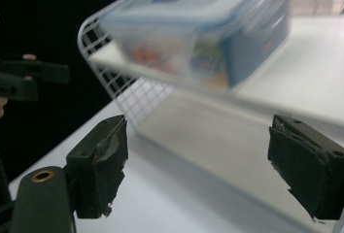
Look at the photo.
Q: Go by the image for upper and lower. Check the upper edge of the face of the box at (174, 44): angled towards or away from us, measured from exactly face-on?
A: towards
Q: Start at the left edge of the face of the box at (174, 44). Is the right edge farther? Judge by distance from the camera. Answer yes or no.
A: no
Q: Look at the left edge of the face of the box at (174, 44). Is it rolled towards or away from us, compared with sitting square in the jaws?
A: away
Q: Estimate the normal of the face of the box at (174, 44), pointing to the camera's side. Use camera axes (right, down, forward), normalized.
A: x=-0.64, y=0.70, z=-0.32
